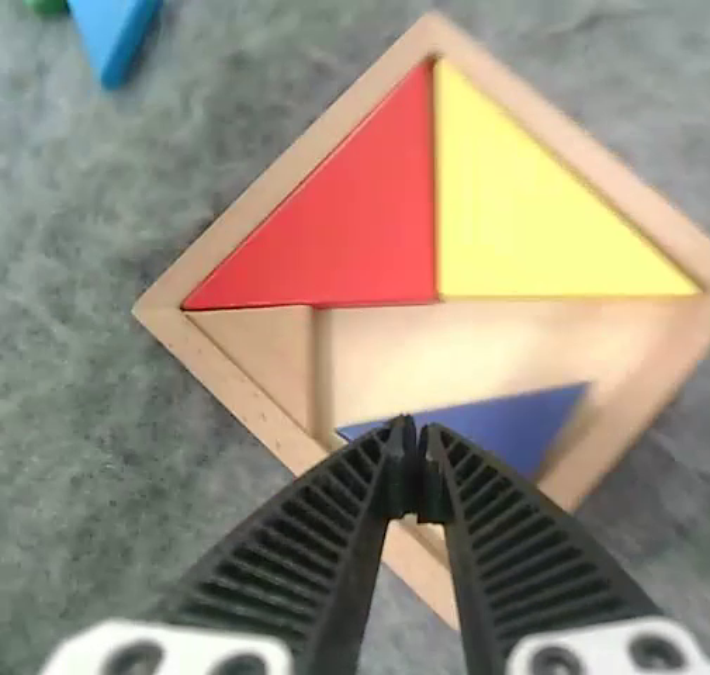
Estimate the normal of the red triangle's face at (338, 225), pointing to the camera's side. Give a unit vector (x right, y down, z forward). (-0.16, -0.15, -0.97)
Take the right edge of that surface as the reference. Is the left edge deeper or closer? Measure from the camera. Deeper.
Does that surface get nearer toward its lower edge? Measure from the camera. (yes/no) Yes.
